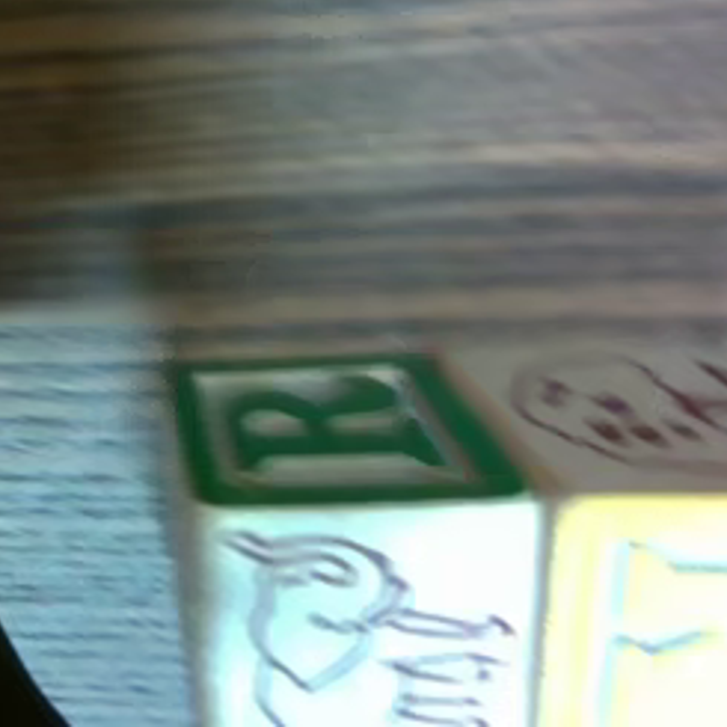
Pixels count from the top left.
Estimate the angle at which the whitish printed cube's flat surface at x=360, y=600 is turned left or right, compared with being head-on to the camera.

right by 16 deg

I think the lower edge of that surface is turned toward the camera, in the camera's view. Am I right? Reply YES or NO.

NO

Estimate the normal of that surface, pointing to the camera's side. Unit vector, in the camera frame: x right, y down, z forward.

(0.26, 0.40, -0.88)

